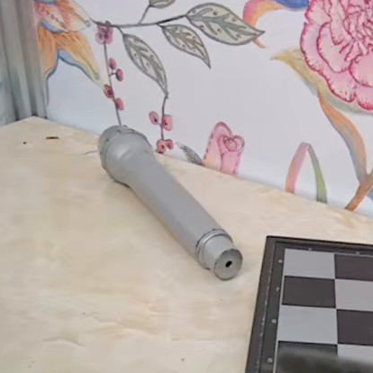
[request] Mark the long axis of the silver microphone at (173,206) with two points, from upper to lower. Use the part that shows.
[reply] (101,133) and (239,274)
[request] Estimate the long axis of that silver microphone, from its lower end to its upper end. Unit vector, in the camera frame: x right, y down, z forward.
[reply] [-0.47, -0.42, 0.78]
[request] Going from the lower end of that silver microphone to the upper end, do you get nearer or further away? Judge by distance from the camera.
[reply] further away
